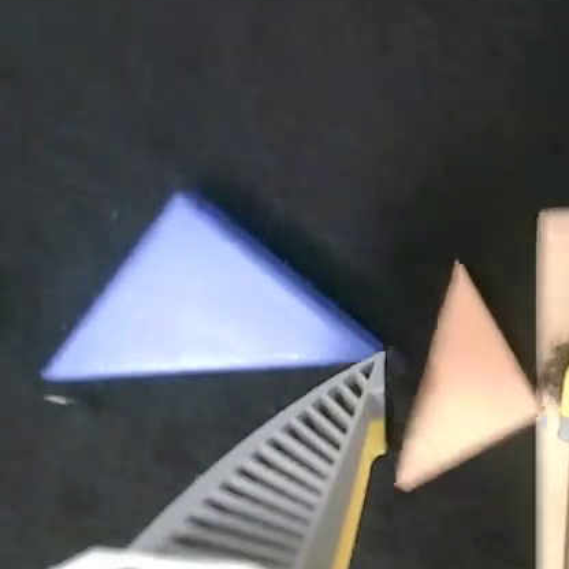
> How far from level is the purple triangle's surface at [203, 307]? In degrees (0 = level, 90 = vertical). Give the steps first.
Normal (right, down, forward): x=-0.20, y=0.28, z=-0.94
Up: x=-0.21, y=0.32, z=-0.92
Result: 2°
